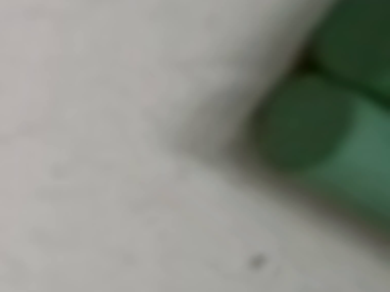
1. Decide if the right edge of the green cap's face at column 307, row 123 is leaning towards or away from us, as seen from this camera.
Towards.
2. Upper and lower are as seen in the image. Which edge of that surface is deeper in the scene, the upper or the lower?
Upper.
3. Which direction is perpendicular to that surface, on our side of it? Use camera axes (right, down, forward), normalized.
[-0.59, -0.24, -0.77]
